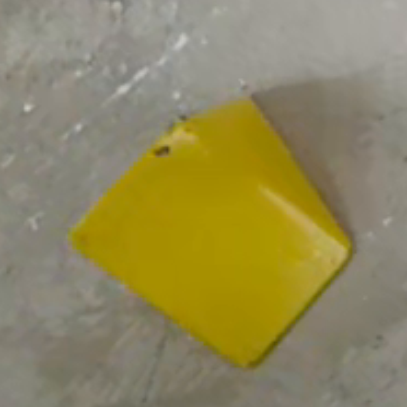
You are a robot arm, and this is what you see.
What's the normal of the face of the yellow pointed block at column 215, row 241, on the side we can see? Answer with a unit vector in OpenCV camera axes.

(-0.31, 0.18, -0.93)

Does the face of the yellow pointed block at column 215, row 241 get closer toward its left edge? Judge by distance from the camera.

no

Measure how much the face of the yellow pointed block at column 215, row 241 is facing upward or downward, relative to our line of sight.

down by 12 deg

